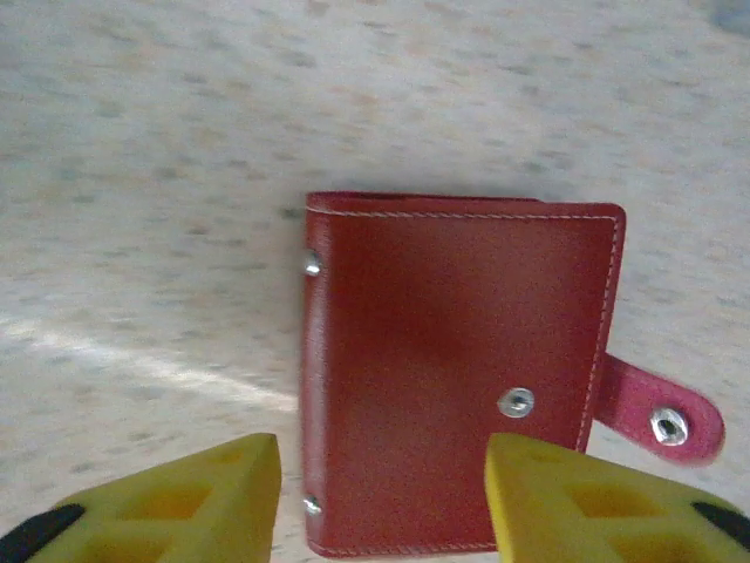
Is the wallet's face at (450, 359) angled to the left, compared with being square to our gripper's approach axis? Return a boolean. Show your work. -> Normal (right, down, forward): [0.14, 0.30, -0.95]
Fingers: [0.01, -0.43, 0.90]
Result: False
